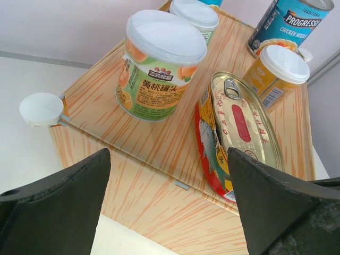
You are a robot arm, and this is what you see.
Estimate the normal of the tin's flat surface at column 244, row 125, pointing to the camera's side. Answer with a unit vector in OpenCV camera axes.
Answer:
[0.33, -0.56, -0.76]
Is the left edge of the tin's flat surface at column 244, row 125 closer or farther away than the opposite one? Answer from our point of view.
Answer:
closer
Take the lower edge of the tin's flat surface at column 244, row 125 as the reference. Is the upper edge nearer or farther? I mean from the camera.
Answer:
farther
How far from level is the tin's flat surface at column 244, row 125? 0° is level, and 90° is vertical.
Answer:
3 degrees
